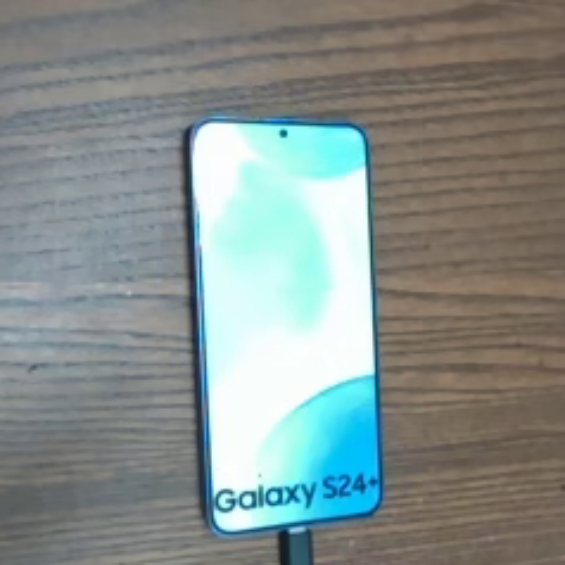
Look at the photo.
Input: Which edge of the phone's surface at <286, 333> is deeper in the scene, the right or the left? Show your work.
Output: Normal (right, down, forward): (0.41, -0.06, -0.91)
Result: right
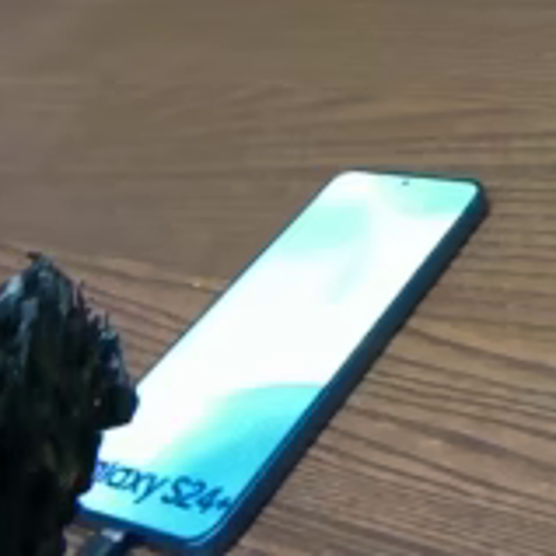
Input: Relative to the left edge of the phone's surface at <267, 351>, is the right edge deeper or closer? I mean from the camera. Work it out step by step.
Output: Normal (right, down, forward): (-0.38, -0.75, -0.54)
Result: closer
